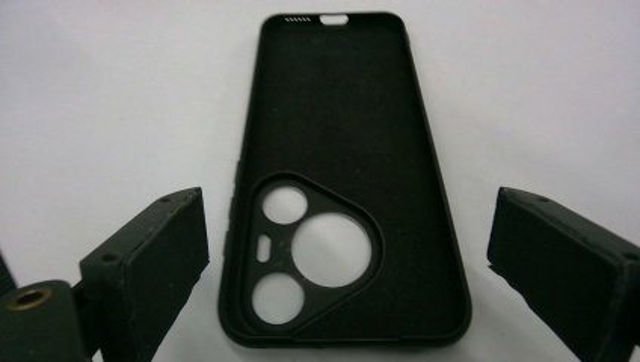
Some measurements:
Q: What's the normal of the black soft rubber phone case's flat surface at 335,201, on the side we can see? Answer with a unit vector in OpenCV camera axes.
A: x=-0.03, y=-0.50, z=-0.86
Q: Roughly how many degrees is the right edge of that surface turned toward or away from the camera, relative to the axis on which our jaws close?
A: toward by 2°
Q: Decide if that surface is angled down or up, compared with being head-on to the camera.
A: up
